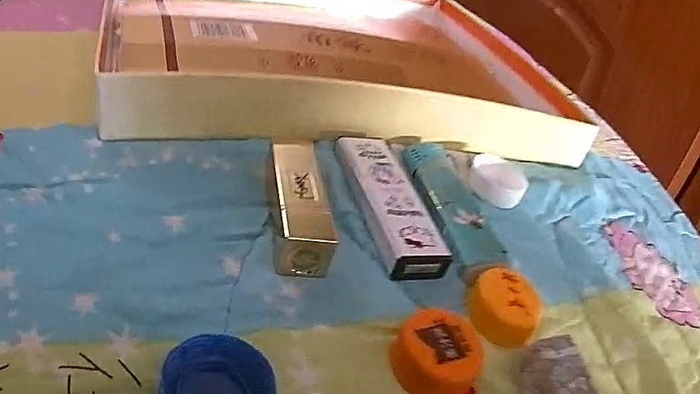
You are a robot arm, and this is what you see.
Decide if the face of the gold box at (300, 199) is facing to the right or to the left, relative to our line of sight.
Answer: To the right
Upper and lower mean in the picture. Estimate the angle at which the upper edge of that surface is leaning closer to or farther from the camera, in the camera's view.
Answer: Farther from the camera by 51 degrees
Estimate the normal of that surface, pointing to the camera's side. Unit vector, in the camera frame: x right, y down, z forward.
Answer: x=0.27, y=-0.76, z=-0.59
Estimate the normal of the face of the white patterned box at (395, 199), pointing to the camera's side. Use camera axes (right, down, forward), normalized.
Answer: x=0.26, y=-0.77, z=-0.58
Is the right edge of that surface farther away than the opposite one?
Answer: Yes
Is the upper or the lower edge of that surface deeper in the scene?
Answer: The upper edge
